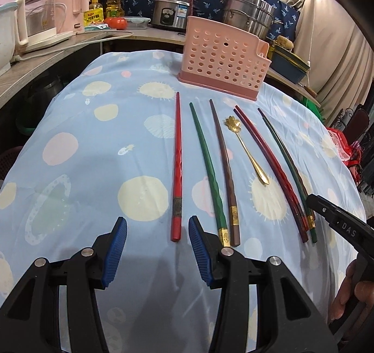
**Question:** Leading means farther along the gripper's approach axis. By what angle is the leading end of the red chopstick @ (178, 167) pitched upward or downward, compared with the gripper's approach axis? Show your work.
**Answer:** Ends: upper (177, 92); lower (175, 242)
Axis, lower to upper (right, down, forward): [-0.02, -0.83, 0.56]
Fingers: [-0.18, -0.27, 0.95]
Result: 41 degrees up

